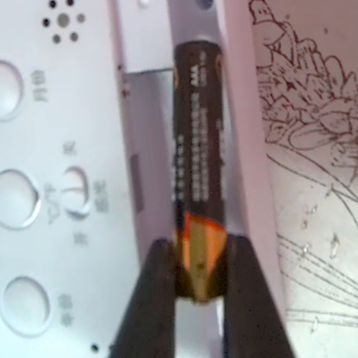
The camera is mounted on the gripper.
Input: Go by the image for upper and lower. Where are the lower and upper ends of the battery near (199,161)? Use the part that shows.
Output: (201,302) and (197,40)
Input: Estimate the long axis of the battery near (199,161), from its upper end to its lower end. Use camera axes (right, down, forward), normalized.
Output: x=0.01, y=1.00, z=-0.05
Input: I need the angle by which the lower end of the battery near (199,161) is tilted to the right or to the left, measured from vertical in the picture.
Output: 1 degree right
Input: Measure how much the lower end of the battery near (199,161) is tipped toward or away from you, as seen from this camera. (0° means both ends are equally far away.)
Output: 5 degrees toward
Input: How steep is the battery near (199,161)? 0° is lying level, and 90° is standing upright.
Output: 24 degrees
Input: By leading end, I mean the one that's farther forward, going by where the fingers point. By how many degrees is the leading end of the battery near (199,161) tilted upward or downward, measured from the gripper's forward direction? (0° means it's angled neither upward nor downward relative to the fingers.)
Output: 41 degrees up
